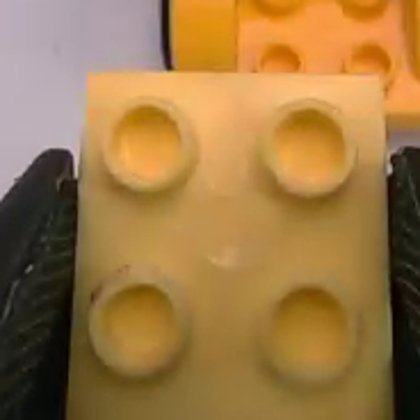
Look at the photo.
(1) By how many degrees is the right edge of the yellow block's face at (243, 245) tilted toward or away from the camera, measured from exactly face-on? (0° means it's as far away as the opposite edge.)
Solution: 3° toward.
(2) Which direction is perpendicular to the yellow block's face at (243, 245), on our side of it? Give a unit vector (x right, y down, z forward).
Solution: [-0.08, -0.01, -1.00]
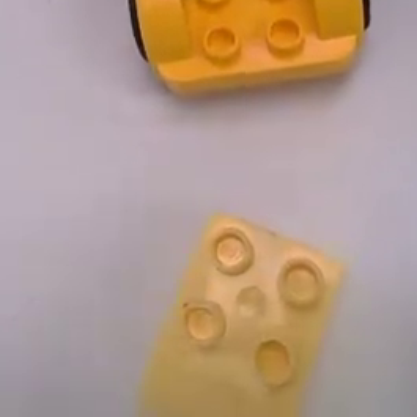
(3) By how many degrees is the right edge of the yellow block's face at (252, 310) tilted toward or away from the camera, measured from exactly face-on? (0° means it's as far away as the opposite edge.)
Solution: 4° toward.
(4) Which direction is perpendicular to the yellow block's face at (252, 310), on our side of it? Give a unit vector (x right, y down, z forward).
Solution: [-0.13, -0.23, -0.96]
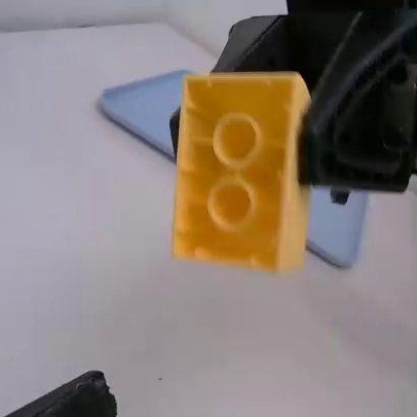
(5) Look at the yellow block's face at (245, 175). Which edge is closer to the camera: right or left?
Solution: Right.
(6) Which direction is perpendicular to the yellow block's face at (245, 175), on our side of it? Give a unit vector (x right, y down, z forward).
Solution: [-0.51, -0.02, -0.86]
